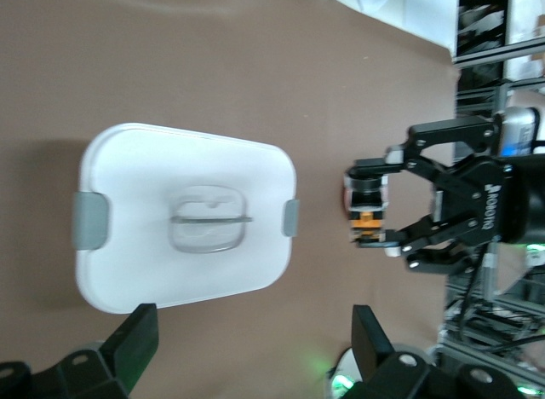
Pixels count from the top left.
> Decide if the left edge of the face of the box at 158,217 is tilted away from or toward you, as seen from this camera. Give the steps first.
Normal (right, down, forward): (0.64, 0.09, -0.76)
Result: Toward me.
